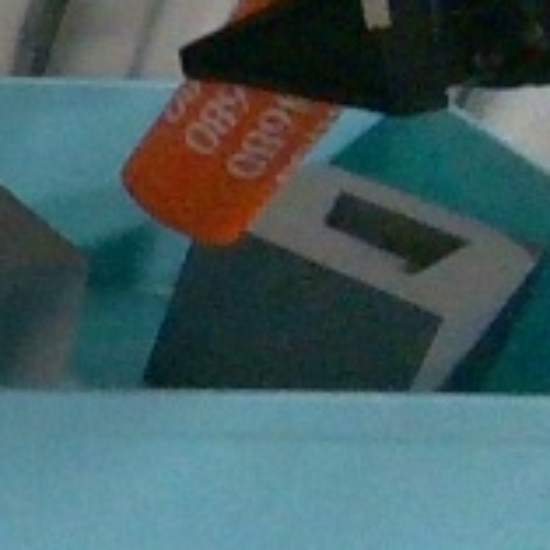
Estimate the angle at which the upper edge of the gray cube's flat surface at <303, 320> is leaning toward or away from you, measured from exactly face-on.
19° toward me
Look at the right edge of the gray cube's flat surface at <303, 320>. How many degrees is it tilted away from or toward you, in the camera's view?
29° toward me
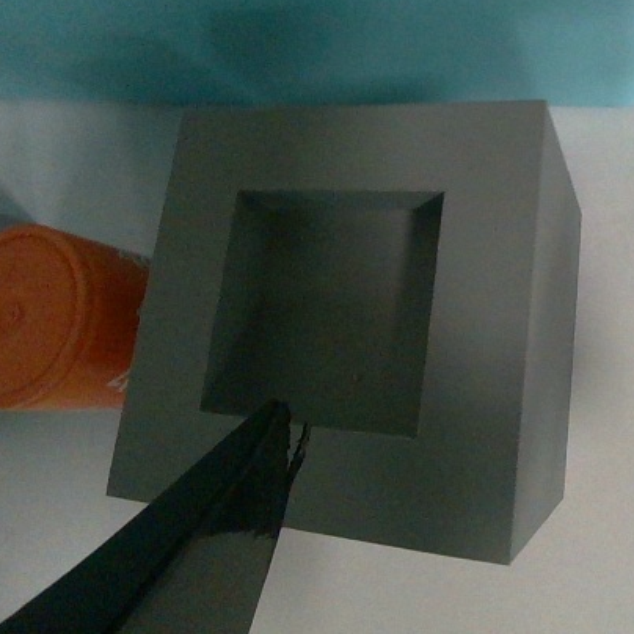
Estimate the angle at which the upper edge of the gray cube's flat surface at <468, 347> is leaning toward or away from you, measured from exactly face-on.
6° away from me
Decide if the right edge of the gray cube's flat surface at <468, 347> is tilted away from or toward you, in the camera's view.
toward me
